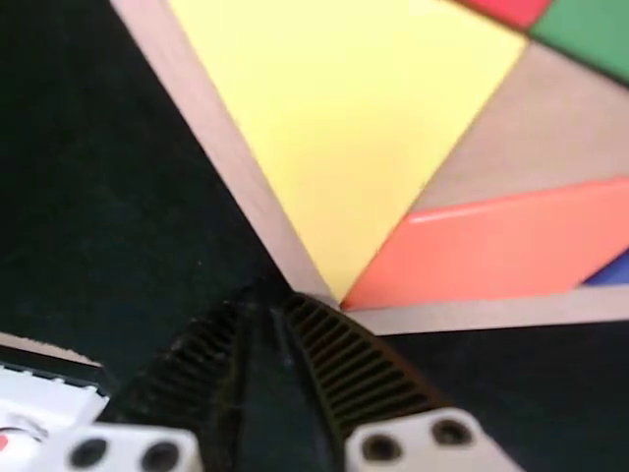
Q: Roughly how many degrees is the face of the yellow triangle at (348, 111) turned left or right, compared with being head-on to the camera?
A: 8° left
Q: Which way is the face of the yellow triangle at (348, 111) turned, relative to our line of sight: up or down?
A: Down
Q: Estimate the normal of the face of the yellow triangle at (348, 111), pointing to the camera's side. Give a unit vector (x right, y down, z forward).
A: x=-0.19, y=0.63, z=-0.76
